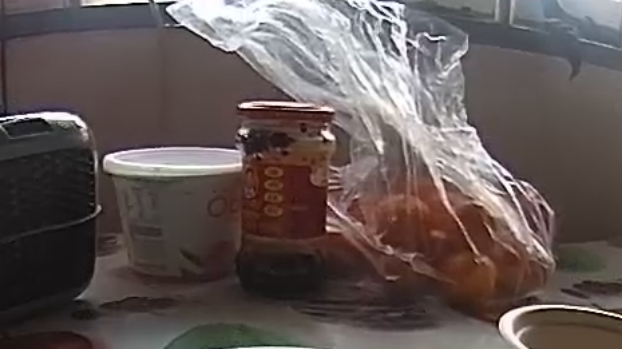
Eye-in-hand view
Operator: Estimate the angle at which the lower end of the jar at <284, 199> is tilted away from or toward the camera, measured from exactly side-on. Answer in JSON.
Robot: {"direction": "away", "degrees": 11}
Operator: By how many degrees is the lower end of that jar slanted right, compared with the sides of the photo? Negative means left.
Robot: -4
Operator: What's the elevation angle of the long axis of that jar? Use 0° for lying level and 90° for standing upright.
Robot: 87°.
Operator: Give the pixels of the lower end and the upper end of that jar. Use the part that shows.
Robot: <277, 297> and <290, 101>
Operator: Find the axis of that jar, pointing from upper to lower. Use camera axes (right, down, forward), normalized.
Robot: [-0.08, 0.98, 0.15]
